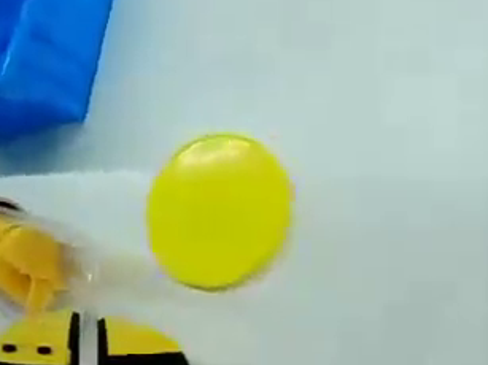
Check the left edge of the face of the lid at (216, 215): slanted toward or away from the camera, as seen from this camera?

Away.

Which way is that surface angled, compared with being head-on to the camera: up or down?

Up.

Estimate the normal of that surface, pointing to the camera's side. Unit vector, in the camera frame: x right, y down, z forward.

(-0.35, -0.22, -0.91)

